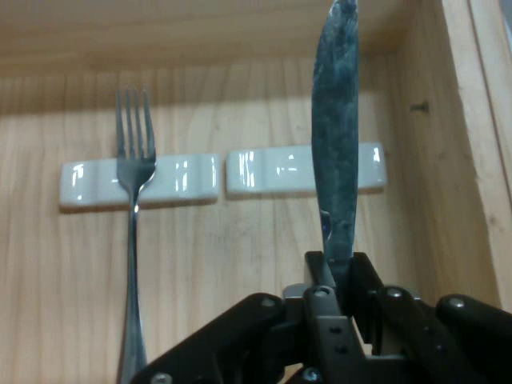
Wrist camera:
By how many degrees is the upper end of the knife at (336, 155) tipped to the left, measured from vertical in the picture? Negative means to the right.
1
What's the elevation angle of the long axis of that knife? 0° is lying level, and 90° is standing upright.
28 deg
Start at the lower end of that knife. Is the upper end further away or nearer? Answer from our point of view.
Nearer
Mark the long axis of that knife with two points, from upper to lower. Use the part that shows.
(335, 0) and (338, 301)
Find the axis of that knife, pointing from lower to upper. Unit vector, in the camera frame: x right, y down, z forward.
(-0.05, -0.98, -0.20)
